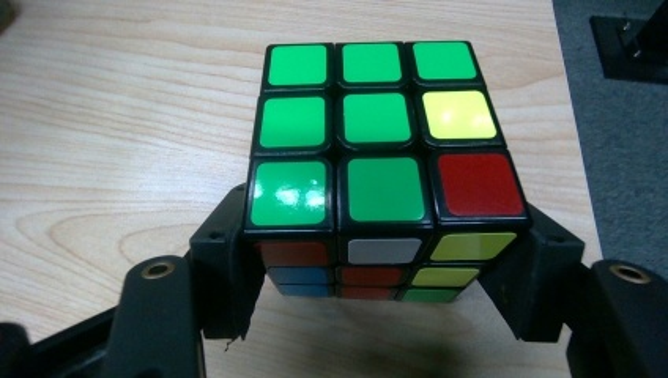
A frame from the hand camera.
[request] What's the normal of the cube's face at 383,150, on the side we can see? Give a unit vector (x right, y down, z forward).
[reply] x=-0.05, y=-0.42, z=-0.91
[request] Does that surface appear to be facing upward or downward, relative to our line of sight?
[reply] Up.
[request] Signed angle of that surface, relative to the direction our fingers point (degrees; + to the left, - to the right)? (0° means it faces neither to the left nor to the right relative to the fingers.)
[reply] 4
